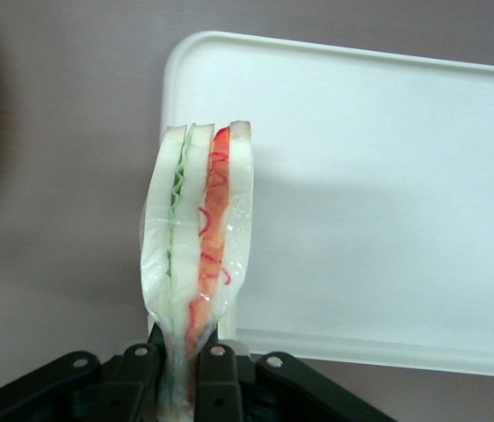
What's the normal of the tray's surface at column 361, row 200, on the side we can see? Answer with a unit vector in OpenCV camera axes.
(0.08, 0.29, -0.95)
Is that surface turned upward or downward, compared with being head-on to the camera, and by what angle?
Down by 17°
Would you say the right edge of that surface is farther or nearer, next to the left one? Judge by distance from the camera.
Farther
